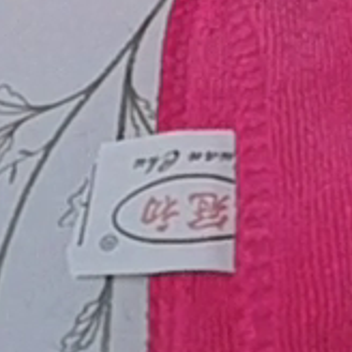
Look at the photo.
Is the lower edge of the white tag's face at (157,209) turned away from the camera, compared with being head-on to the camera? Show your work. Normal (right, down, forward): x=-0.15, y=-0.52, z=-0.84
Result: nope
